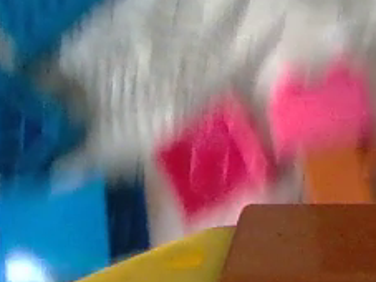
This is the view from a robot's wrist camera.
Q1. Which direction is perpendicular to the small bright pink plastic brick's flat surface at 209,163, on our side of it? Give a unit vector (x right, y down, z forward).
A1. x=-0.36, y=-0.04, z=-0.93

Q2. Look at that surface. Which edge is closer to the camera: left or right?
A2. the right edge

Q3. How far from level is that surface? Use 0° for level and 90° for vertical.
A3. 1 degree

